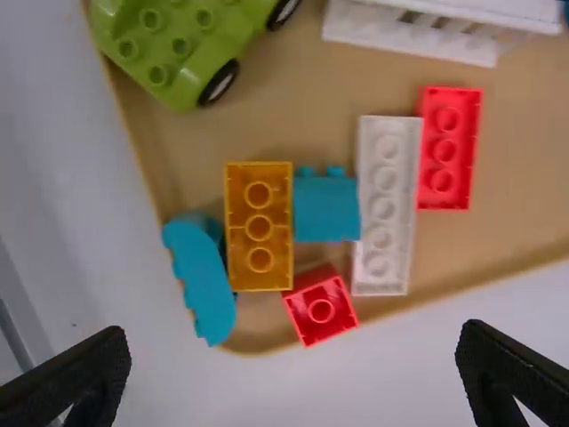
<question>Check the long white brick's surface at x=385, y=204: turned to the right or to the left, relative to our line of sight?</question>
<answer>Right</answer>
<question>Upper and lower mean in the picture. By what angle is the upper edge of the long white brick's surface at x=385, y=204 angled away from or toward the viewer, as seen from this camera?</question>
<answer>Toward by 11°</answer>
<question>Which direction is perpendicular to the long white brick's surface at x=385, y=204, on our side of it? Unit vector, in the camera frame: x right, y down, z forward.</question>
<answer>(0.10, 0.20, -0.98)</answer>
